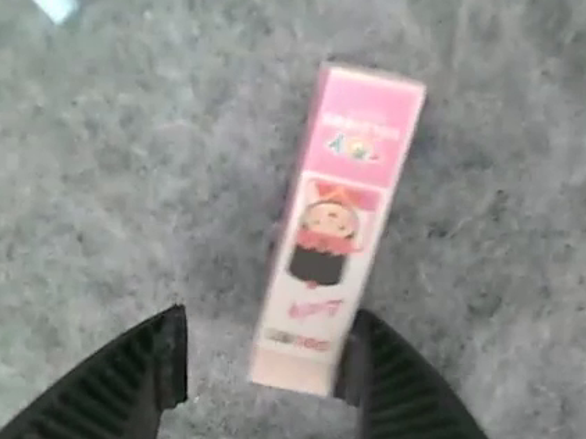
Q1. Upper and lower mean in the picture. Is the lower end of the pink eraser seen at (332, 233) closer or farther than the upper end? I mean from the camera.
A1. Farther

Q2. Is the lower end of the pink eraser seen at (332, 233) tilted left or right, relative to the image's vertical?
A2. Left

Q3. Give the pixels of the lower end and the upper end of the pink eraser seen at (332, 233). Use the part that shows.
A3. (286, 391) and (380, 71)

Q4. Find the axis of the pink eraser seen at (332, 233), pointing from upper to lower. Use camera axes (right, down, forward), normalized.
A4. (-0.24, 0.90, 0.35)

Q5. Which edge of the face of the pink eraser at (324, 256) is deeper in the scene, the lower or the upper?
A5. Lower

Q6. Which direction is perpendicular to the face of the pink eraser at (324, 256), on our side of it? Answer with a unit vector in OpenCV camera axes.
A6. (-0.02, 0.36, -0.93)

